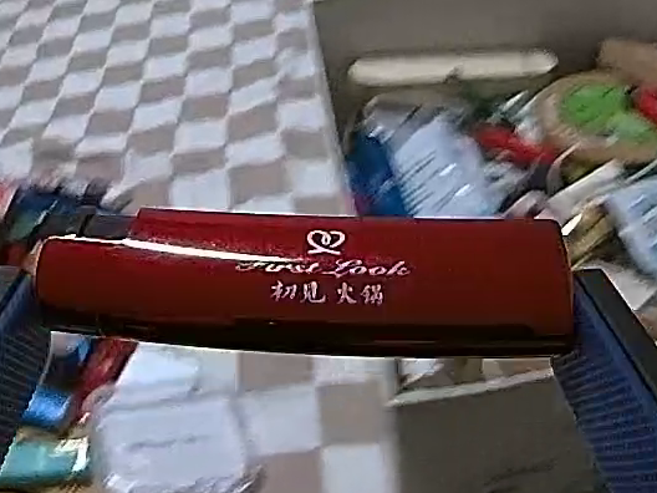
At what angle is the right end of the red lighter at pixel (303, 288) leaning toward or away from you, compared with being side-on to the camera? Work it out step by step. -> Ends: right (573, 290); left (34, 269)
Axis, left to right (right, down, forward): [1.00, 0.03, 0.00]
Result: 2° toward me
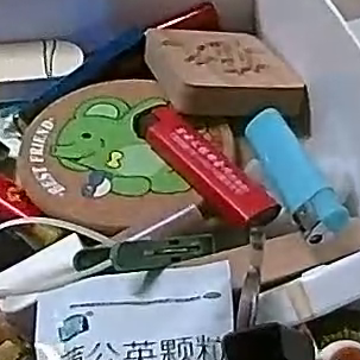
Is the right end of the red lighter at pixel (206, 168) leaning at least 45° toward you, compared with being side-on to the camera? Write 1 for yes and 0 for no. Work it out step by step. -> Ends: right (267, 226); left (144, 111)
Axis, left to right (right, down, forward): [0.58, 0.57, -0.58]
Result: 0
